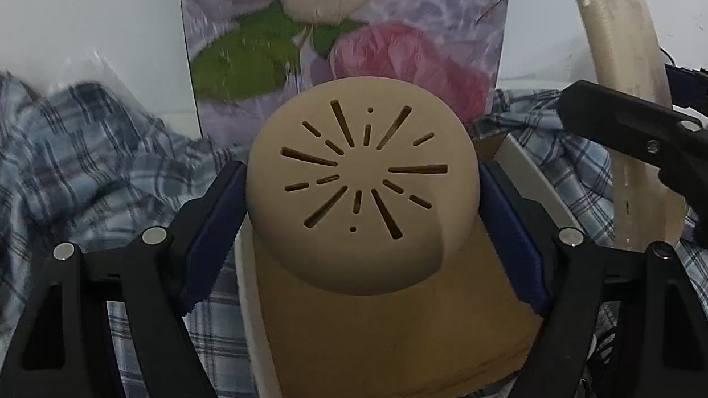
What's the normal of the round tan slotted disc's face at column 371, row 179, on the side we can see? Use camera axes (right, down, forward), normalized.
(-0.03, -0.33, -0.94)

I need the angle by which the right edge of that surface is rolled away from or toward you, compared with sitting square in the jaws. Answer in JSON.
{"direction": "toward", "degrees": 1}

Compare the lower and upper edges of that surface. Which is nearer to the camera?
lower

